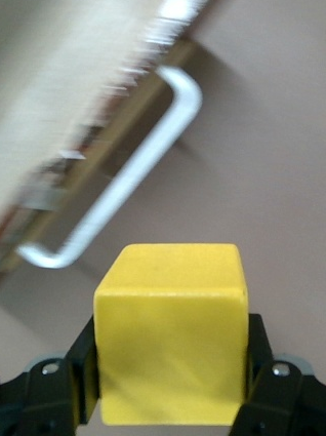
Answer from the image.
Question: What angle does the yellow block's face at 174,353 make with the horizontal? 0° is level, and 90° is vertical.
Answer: 3 deg

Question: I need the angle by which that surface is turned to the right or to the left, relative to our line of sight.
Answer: to the left by 6 deg

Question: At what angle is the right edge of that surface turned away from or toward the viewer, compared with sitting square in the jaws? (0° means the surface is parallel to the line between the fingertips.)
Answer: toward the viewer by 2 deg

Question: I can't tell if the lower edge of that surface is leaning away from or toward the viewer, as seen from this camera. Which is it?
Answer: away from the viewer

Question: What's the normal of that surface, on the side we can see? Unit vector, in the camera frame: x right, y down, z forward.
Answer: x=-0.12, y=0.18, z=-0.98

